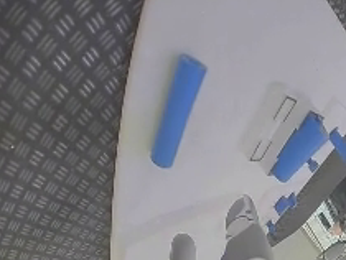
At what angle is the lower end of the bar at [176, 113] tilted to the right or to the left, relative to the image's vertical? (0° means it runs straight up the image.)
17 deg to the left.

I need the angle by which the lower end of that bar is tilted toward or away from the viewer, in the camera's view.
23 deg away from the viewer.

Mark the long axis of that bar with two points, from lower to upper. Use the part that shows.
[160, 166] and [194, 58]

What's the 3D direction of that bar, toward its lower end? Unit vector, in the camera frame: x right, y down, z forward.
[-0.31, 0.85, 0.43]

